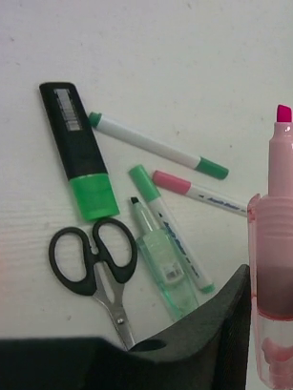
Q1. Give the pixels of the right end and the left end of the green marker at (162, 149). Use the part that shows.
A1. (227, 175) and (87, 119)

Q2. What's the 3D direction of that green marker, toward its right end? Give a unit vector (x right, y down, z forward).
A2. x=0.92, y=0.30, z=0.24

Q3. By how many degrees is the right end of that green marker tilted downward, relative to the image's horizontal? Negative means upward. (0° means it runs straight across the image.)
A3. 22

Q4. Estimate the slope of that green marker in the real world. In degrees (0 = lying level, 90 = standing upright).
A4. 0 degrees

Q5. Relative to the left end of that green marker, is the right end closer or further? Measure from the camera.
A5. further

